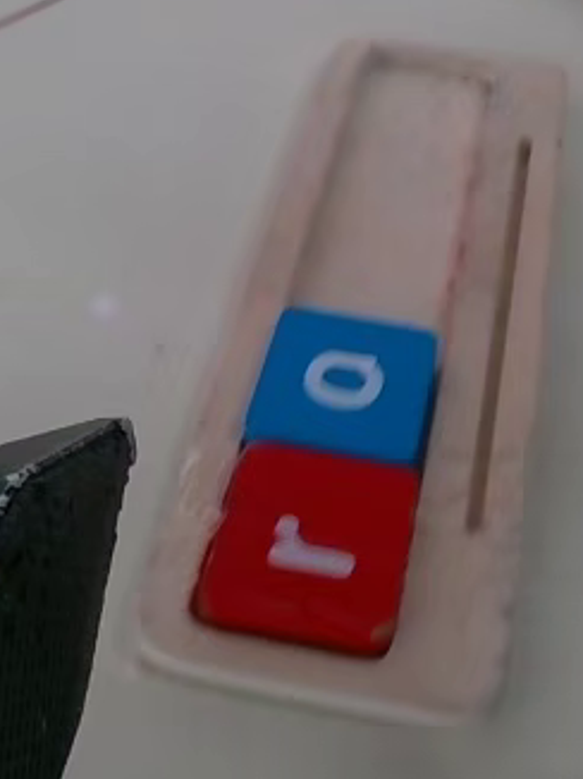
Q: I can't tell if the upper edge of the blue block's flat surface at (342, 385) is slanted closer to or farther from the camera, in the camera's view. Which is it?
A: farther
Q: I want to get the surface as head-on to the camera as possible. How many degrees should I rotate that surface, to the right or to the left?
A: turn it left by 3°
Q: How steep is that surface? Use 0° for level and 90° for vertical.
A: 0°
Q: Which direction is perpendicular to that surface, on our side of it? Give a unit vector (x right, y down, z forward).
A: [0.00, -0.58, -0.81]
